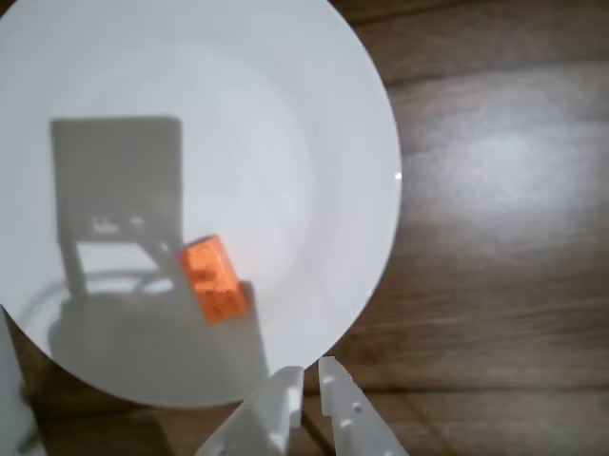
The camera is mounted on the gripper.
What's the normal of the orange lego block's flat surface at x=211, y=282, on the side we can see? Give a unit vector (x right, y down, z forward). [-0.03, 0.01, -1.00]
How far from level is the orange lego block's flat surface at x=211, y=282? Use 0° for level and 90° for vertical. 2 degrees.
